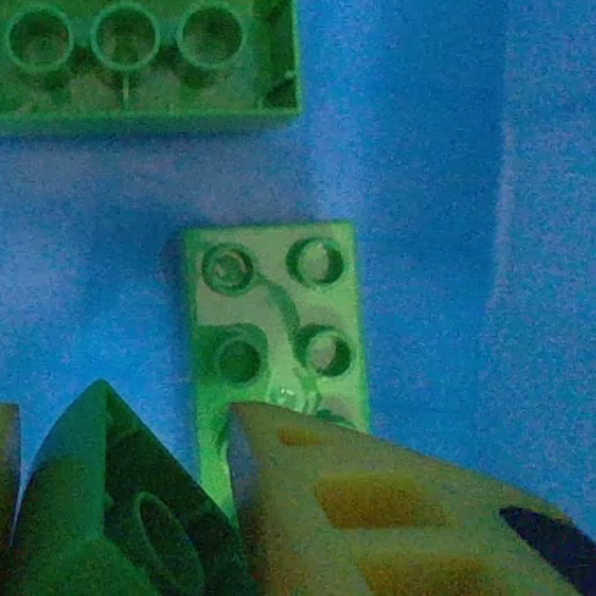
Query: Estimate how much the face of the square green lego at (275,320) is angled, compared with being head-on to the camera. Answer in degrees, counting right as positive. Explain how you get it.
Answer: Normal (right, down, forward): x=0.31, y=-0.01, z=-0.95
Result: 16
